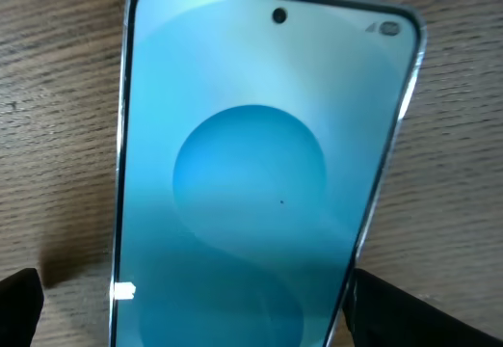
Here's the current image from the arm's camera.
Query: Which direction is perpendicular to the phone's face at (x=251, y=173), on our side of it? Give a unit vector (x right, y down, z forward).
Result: x=0.18, y=0.30, z=-0.94
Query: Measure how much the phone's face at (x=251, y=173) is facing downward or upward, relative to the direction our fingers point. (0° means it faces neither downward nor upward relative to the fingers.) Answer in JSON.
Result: {"direction": "up", "degrees": 9}
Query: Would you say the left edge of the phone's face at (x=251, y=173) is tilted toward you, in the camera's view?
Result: Yes.
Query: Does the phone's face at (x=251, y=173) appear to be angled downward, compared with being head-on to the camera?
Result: Yes.
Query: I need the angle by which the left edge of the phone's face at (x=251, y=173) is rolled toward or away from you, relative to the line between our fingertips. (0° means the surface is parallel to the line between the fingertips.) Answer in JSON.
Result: {"direction": "toward", "degrees": 1}
